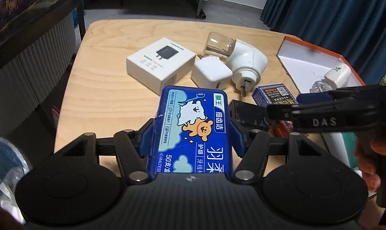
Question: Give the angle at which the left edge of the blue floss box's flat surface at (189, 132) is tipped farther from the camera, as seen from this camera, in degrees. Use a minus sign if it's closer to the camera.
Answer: -2

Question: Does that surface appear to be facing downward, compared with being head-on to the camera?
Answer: No.

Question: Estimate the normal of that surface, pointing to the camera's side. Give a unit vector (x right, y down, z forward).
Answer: x=0.05, y=-0.54, z=-0.84

